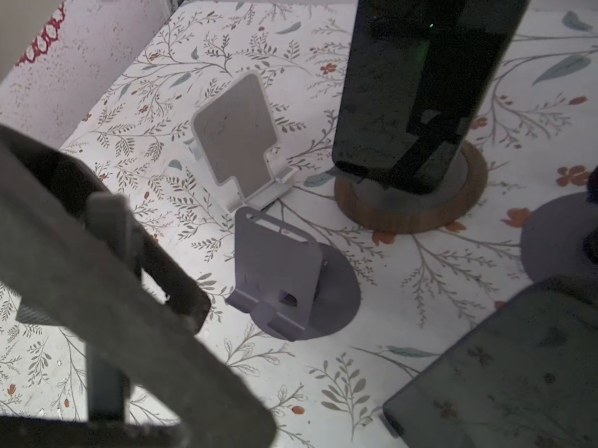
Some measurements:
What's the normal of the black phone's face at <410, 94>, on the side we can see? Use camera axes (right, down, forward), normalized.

x=-0.55, y=0.56, z=-0.62

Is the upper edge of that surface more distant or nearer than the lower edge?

nearer

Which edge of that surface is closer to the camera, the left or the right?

right

